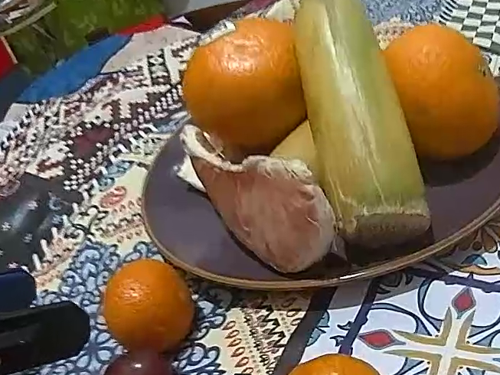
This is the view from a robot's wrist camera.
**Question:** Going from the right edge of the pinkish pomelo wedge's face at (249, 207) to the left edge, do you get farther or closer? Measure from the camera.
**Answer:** Farther.

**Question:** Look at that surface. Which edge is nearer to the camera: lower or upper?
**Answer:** Upper.

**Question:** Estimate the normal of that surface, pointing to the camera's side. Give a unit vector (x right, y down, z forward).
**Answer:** [-0.85, 0.30, -0.43]

